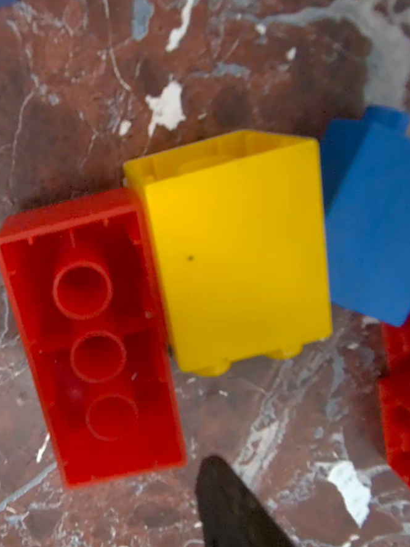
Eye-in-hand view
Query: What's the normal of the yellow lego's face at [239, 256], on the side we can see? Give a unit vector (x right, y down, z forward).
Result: x=0.29, y=0.36, z=-0.89
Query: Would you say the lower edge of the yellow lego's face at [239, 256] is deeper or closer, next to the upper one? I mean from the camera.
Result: Deeper
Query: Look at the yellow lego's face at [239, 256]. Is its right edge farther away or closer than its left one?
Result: Farther away
